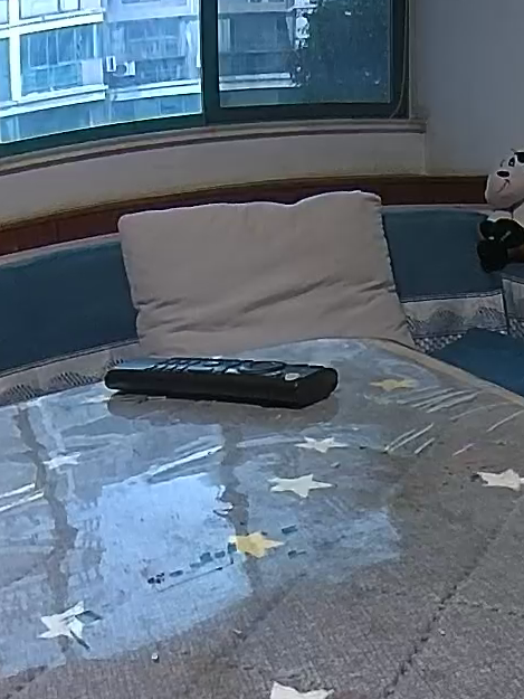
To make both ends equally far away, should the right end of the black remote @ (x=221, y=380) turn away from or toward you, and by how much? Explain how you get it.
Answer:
Ends: right (x=336, y=390); left (x=105, y=374)
Axis, left to right (right, down, forward): x=0.78, y=0.06, z=-0.62
Result: turn it 42° away from me
